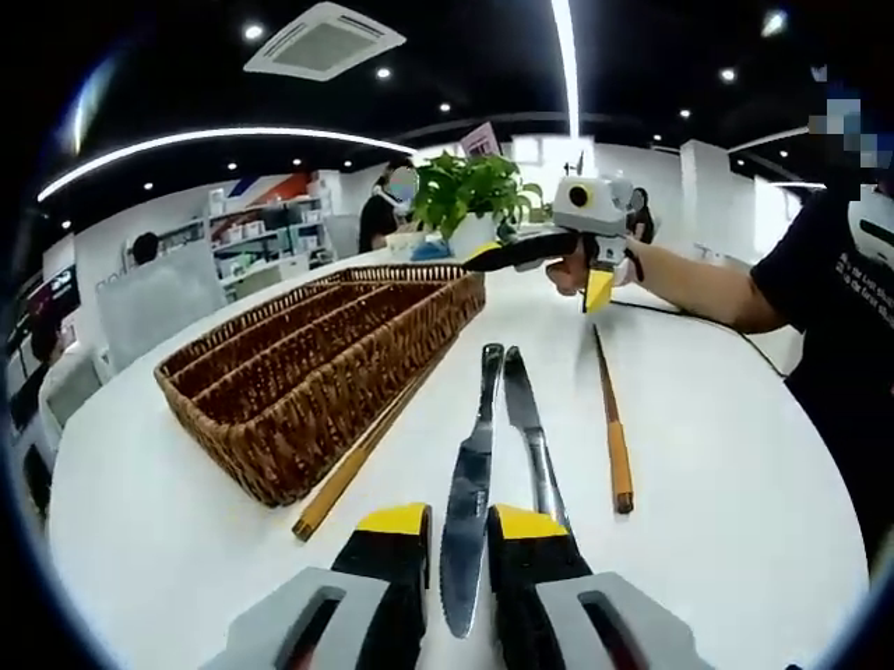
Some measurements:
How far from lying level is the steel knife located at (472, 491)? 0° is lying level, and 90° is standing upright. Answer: 1 deg.
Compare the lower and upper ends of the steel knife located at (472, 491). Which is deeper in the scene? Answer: The upper end.
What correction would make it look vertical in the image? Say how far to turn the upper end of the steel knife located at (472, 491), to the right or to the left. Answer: Turn it to the left by 9 deg.
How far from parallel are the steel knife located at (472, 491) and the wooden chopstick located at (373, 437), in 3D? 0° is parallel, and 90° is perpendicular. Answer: 9 deg.
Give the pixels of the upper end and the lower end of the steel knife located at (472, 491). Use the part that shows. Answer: (493, 343) and (446, 635)
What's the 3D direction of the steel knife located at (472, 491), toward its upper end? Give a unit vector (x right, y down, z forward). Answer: [0.19, -0.38, 0.90]
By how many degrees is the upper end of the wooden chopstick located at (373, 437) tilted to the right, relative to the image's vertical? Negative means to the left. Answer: 38
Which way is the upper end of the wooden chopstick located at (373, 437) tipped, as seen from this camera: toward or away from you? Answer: Away from me.
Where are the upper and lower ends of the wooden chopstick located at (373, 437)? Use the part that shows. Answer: (453, 337) and (296, 537)
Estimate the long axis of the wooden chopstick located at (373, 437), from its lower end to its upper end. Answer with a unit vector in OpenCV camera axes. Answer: [0.35, -0.39, 0.85]
